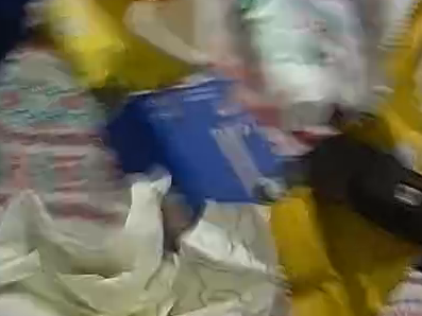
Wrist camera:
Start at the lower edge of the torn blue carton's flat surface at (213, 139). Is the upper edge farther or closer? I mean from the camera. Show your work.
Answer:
Normal (right, down, forward): x=0.55, y=-0.54, z=-0.64
Result: farther
